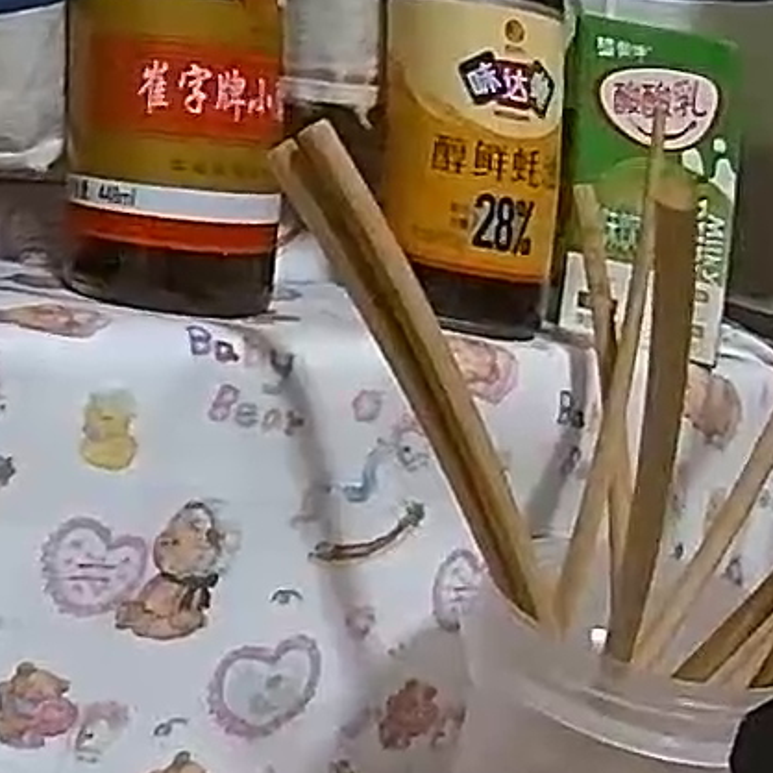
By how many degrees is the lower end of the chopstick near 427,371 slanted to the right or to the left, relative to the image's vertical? Right by 26 degrees
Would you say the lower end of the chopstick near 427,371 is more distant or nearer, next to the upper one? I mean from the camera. More distant
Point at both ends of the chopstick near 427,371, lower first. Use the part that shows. 534,619 and 294,135
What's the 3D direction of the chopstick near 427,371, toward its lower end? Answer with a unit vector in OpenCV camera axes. [0.46, 0.84, 0.29]
